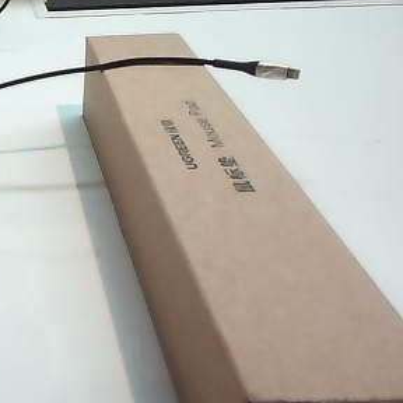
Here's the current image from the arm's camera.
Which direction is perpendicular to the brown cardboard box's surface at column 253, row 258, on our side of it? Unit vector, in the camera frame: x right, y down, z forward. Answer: x=0.13, y=-0.80, z=-0.59
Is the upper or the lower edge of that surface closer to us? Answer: The lower edge
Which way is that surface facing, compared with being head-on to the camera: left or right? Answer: Right
